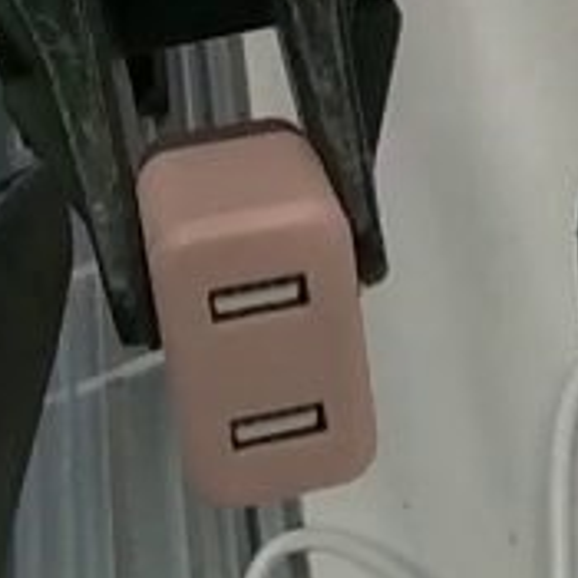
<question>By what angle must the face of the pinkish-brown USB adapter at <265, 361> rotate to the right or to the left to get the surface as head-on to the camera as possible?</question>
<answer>turn it to the left by 7 degrees</answer>
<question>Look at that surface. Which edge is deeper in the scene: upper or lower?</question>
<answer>the lower edge</answer>
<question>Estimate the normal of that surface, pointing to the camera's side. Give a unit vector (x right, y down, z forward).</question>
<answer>(0.13, 0.37, -0.92)</answer>
